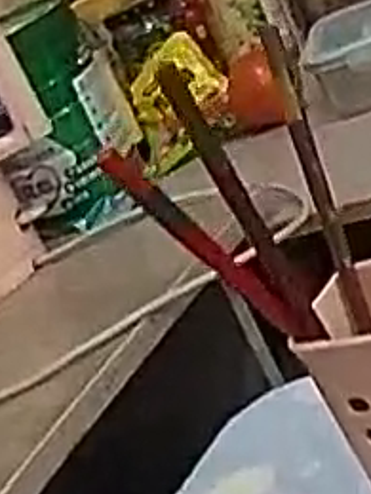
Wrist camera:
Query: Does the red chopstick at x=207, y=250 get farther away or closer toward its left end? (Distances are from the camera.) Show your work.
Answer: Ends: left x=101, y=153; right x=314, y=346
Axis, right to left (right, down, forward): x=-0.67, y=-0.60, z=-0.44
Result: closer
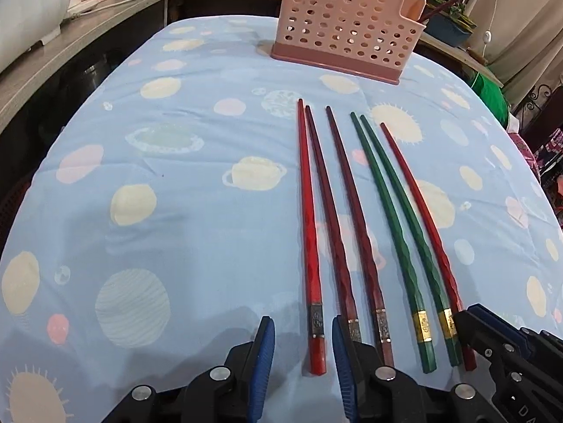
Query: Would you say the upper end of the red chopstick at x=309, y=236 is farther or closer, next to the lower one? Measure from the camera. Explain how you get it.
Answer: Ends: upper x=300, y=99; lower x=318, y=375
Axis, lower to upper (right, down, forward): x=0.00, y=-0.82, z=0.57
Result: farther
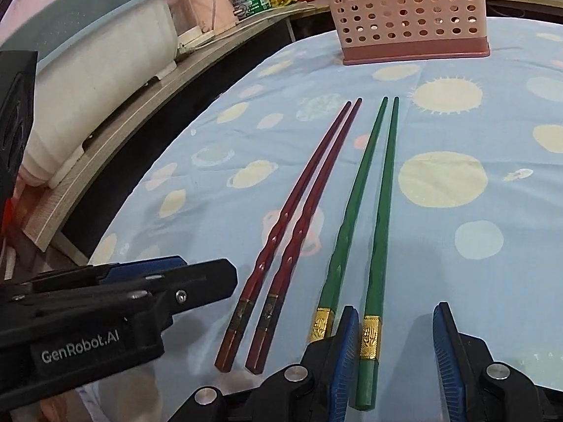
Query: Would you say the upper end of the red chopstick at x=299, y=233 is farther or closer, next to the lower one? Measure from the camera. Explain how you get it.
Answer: Ends: upper x=360, y=98; lower x=252, y=373
Axis, lower to upper (right, down, forward): x=0.35, y=-0.74, z=0.57
Result: farther
